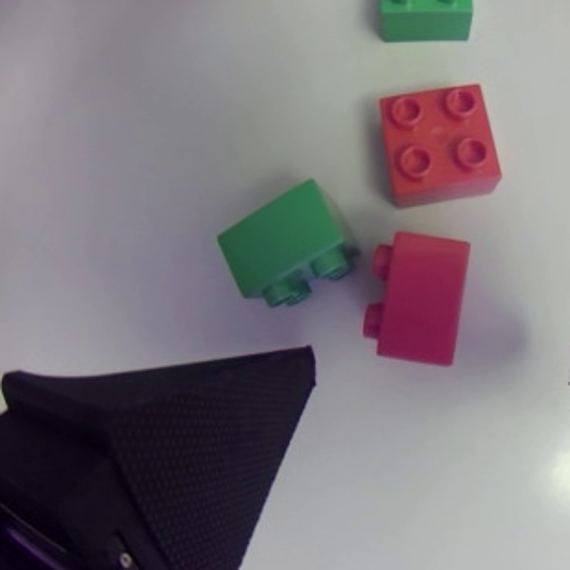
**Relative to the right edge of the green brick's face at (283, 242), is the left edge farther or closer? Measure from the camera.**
Farther.

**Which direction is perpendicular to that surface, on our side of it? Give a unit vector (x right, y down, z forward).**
[-0.33, -0.04, -0.94]

